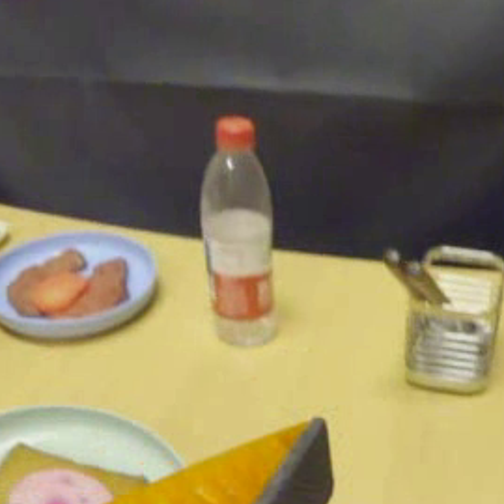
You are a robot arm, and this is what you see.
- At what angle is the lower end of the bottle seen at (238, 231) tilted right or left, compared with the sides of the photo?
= right by 4 degrees
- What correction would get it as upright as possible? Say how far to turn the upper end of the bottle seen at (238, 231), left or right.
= turn it left by 1 degree
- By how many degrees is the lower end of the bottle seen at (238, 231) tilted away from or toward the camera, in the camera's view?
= away by 21 degrees
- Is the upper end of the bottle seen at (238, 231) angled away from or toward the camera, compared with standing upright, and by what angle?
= away by 4 degrees
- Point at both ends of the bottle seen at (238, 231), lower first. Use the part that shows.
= (251, 346) and (233, 116)
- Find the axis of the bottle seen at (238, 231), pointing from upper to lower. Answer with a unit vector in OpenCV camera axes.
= x=0.06, y=0.92, z=0.38
